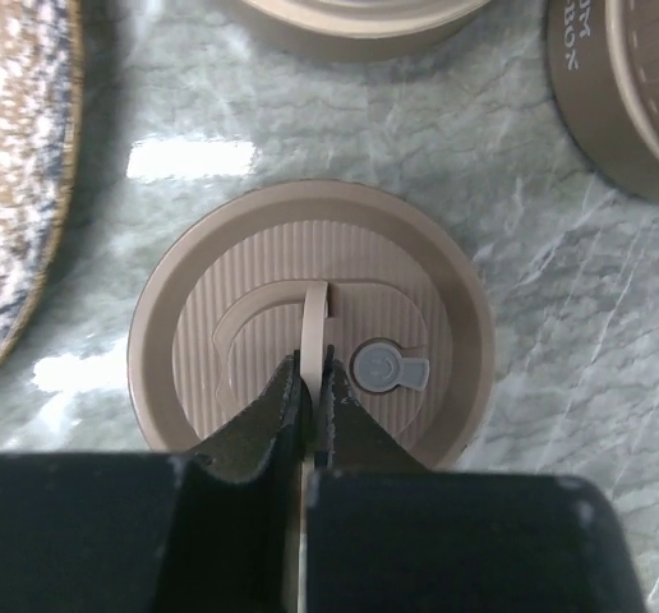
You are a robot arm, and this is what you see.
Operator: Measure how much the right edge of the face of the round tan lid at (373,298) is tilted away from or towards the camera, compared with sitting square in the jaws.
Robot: 6 degrees away
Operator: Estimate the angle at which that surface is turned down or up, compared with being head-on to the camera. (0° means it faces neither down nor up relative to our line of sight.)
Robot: 8 degrees down
